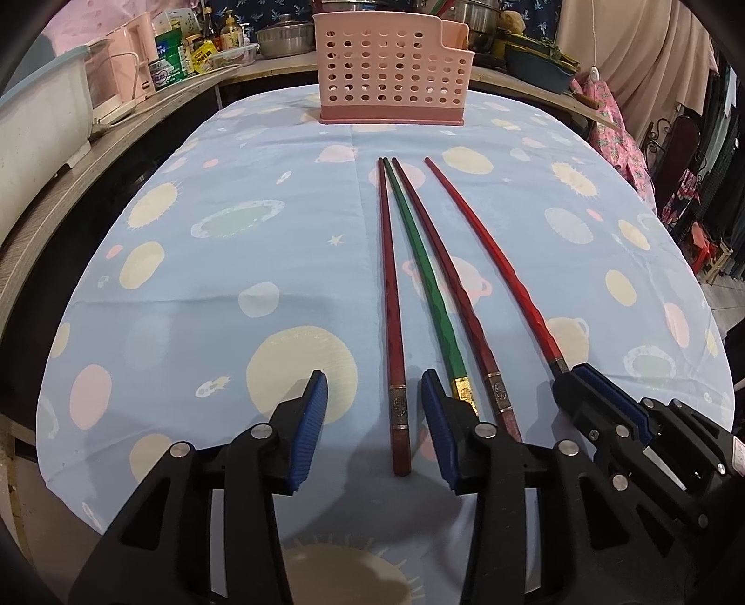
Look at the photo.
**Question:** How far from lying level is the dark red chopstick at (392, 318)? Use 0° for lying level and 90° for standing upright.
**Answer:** 0°

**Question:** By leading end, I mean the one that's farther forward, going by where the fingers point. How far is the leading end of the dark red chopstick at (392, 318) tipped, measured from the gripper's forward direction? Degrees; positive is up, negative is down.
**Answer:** 41

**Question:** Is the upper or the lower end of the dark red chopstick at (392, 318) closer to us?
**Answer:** lower

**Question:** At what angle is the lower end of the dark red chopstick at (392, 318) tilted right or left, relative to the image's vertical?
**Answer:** 4° right

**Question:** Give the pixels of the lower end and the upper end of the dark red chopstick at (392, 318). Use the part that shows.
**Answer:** (401, 476) and (379, 159)

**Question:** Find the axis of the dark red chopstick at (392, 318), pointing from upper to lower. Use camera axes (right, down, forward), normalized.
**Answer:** [0.02, 0.83, -0.55]

